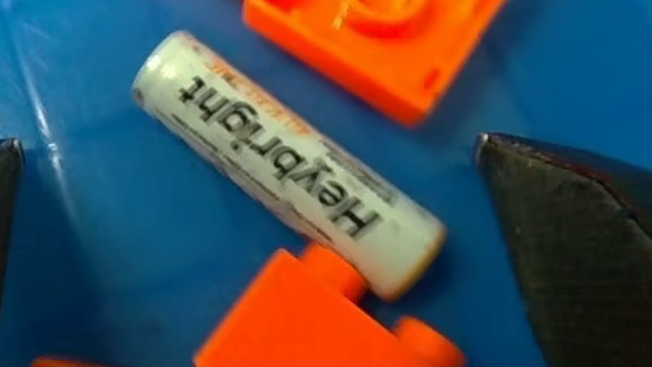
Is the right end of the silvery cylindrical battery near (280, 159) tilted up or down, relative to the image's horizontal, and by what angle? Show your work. Ends: right (427, 267); left (146, 61)
Result: 36° down.
